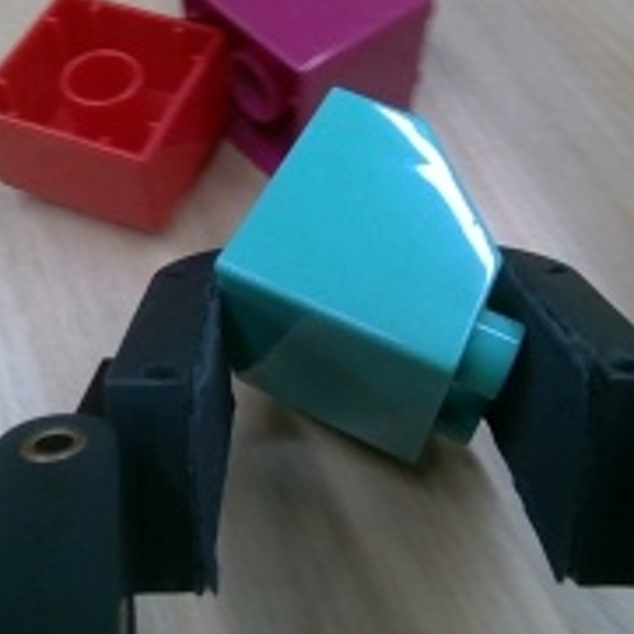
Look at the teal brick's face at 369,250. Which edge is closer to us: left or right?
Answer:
Left.
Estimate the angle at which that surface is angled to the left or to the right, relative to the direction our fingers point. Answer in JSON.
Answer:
{"direction": "right", "degrees": 3}
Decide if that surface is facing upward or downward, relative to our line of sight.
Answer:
Up.
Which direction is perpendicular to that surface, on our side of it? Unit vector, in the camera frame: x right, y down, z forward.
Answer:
x=0.07, y=-0.39, z=-0.92
